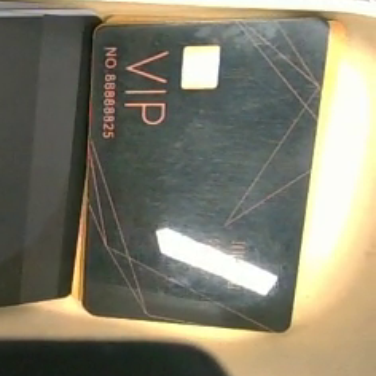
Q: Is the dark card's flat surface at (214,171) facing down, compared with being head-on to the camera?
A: Yes.
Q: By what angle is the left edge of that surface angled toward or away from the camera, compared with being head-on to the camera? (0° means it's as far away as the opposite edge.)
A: 7° toward.
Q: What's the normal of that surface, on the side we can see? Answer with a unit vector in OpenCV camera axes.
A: (0.08, 0.29, -0.95)
